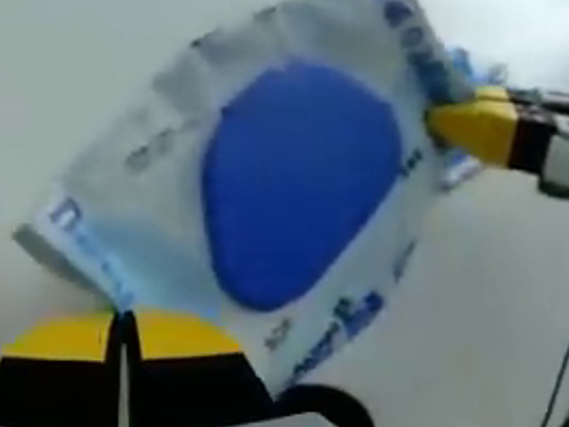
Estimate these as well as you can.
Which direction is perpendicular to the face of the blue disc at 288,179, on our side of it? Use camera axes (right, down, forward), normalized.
[0.56, -0.09, -0.82]
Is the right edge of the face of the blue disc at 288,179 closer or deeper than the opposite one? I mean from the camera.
deeper
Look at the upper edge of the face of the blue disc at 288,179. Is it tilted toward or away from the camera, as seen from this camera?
away
